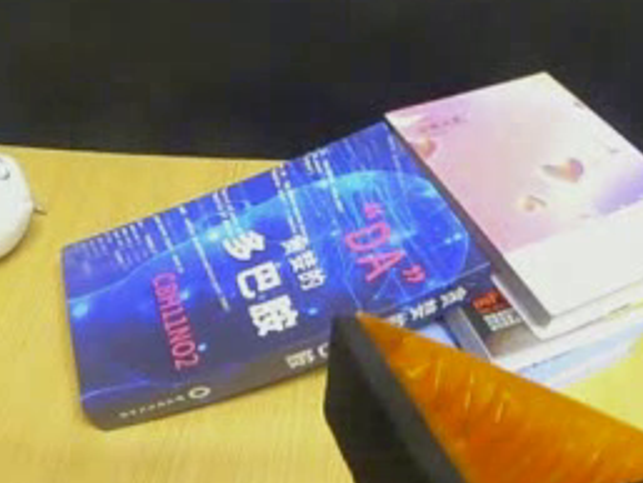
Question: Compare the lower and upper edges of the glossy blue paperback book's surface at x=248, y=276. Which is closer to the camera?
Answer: Lower.

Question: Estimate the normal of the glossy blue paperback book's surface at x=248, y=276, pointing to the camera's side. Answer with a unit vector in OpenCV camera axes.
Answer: (-0.22, -0.59, -0.77)

